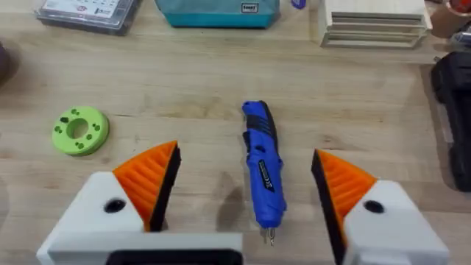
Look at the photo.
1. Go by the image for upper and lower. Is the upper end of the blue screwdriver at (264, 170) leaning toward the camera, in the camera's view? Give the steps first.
Ends: upper (258, 100); lower (272, 246)
Axis, lower to upper (right, down, forward): [-0.05, -0.92, 0.39]
Result: no
